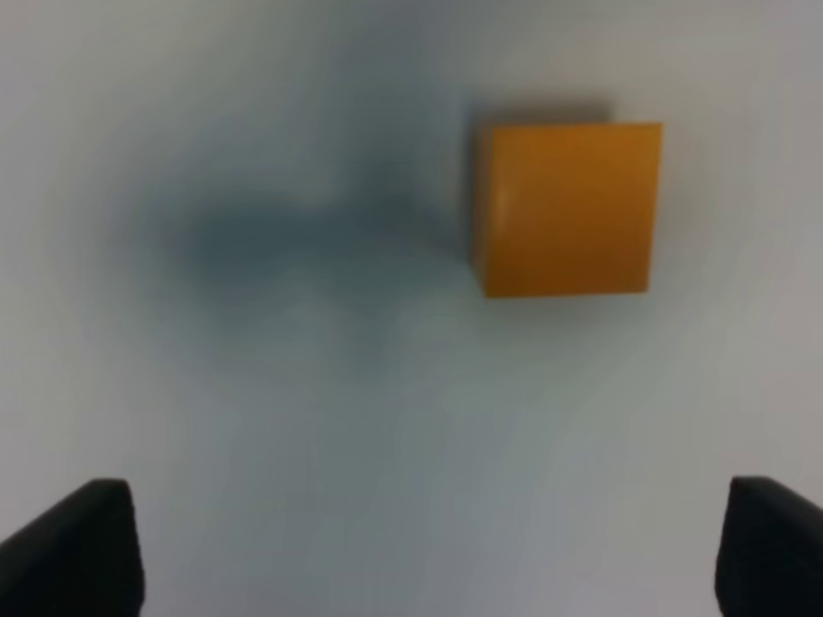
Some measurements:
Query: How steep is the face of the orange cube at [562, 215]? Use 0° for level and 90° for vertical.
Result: 3 degrees
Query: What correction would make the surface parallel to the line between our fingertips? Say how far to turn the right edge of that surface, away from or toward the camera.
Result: turn it toward the camera by 1 degree
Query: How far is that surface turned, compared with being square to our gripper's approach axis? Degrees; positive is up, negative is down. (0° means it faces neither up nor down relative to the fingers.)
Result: 9
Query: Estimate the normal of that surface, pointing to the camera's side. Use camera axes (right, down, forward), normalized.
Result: [0.02, 0.24, -0.97]
